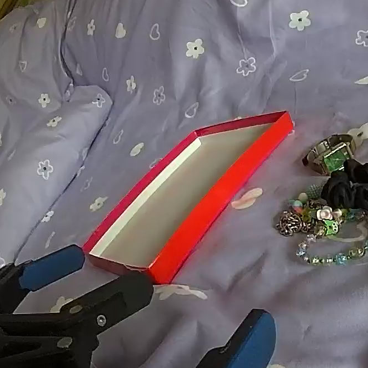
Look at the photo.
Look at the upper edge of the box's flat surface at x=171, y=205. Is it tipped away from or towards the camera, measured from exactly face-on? away
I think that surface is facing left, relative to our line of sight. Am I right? yes
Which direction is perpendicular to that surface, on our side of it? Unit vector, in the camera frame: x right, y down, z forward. (-0.51, -0.78, -0.35)
